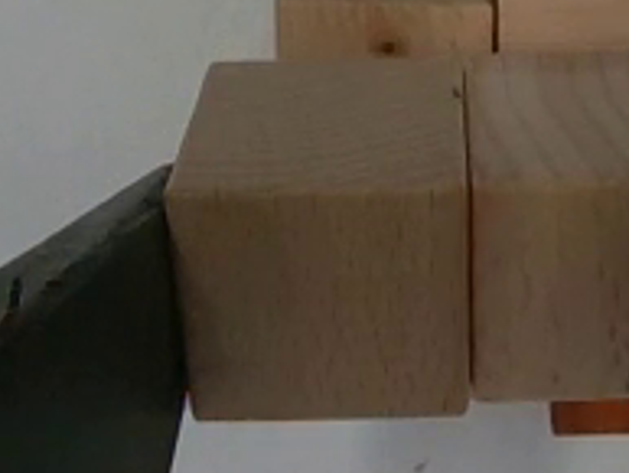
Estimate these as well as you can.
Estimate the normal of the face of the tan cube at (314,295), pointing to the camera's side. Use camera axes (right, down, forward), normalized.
[-0.07, 0.53, -0.84]
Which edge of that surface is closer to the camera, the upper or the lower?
the upper edge
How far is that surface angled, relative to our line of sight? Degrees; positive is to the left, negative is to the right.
5
